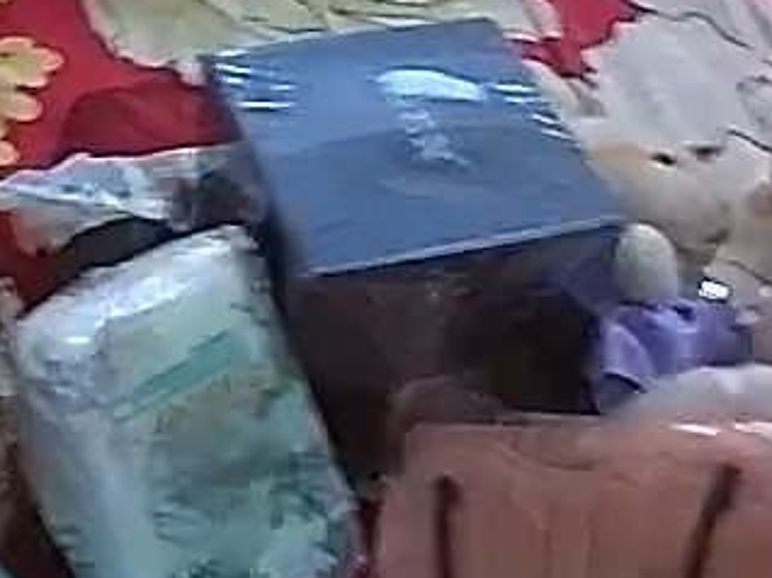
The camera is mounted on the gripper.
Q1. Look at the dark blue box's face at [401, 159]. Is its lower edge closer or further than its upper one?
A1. closer

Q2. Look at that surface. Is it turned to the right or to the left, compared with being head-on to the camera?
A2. to the right

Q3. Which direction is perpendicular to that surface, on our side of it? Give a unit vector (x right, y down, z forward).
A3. x=0.14, y=-0.69, z=-0.71

